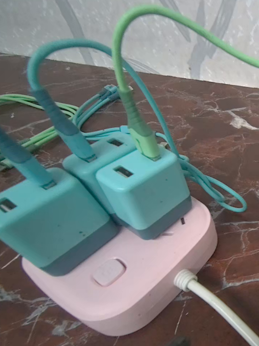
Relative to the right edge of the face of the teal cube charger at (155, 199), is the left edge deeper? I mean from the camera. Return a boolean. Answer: False
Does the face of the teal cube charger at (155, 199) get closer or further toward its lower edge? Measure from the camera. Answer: Further
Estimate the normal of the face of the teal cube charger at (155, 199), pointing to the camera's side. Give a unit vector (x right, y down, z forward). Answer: x=0.49, y=0.35, z=-0.80
